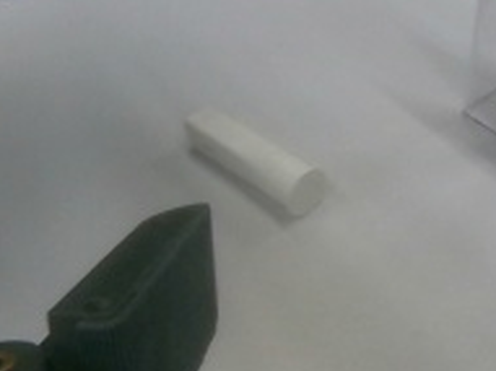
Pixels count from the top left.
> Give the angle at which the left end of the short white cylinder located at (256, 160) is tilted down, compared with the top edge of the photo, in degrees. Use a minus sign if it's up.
-32
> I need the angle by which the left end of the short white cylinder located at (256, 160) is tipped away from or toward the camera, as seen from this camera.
away by 42°
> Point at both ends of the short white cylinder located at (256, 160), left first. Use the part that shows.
(189, 118) and (320, 201)
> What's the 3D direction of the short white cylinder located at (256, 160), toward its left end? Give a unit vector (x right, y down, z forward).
(-0.63, -0.43, 0.64)
